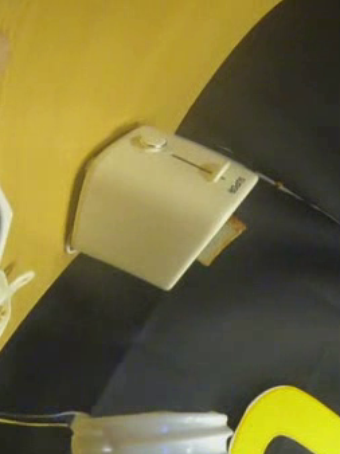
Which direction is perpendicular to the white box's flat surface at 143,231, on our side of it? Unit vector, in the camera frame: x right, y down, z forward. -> x=-0.43, y=0.65, z=-0.62
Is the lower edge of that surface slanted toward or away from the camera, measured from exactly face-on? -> Away
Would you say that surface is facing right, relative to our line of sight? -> No
